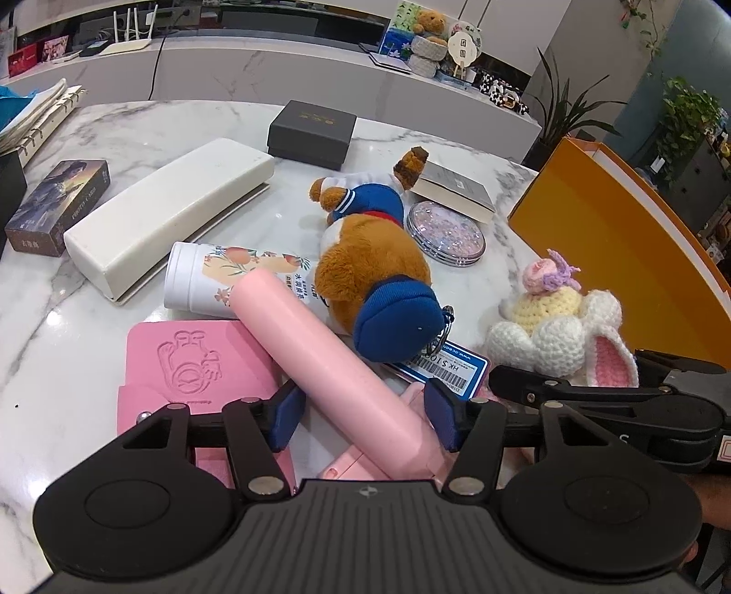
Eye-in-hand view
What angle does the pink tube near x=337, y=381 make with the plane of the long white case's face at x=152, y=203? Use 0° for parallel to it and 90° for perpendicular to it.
1°
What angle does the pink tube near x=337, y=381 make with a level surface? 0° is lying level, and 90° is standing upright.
2°
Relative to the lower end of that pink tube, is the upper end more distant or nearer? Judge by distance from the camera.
more distant
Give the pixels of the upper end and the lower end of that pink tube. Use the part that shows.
x=243, y=276 and x=437, y=479
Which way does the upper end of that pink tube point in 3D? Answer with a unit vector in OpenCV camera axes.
x=-0.70, y=-0.67, z=0.25
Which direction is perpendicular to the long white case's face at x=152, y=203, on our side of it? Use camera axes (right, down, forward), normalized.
x=0.29, y=-0.60, z=-0.74
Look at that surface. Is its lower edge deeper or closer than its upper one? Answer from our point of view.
closer
